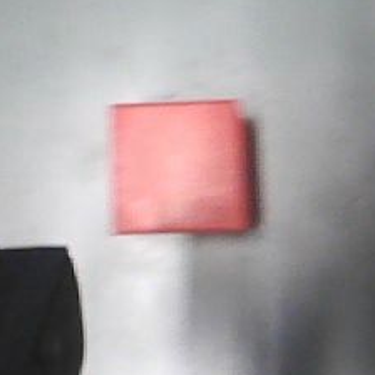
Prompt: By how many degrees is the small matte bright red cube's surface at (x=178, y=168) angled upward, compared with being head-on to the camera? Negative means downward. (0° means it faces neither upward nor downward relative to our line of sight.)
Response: 3

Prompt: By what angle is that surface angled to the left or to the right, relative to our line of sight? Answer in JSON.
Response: {"direction": "left", "degrees": 9}

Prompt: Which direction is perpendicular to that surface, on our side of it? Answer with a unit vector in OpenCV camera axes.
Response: (-0.15, -0.03, -0.99)

